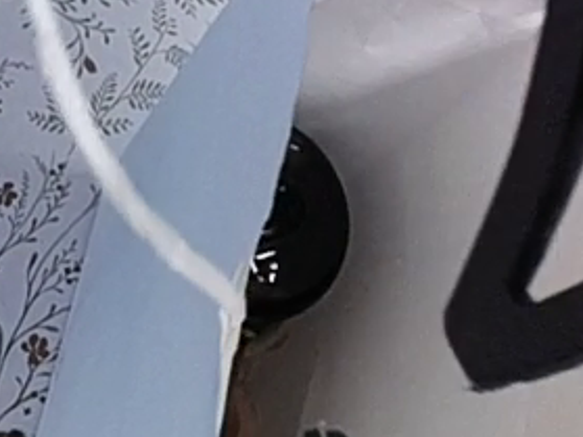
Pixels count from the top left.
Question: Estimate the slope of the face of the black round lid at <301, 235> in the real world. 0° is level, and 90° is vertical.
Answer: 10 deg

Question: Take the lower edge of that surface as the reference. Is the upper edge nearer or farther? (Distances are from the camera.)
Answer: Farther

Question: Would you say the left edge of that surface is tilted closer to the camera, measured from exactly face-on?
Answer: Yes

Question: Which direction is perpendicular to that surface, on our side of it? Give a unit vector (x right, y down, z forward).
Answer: [0.50, -0.14, -0.86]

